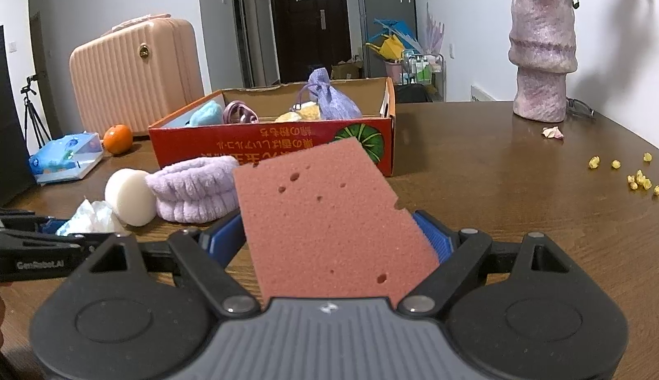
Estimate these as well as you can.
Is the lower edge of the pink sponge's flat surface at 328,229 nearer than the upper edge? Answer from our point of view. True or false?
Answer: true
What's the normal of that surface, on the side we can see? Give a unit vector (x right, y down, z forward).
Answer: x=0.00, y=-0.67, z=-0.74
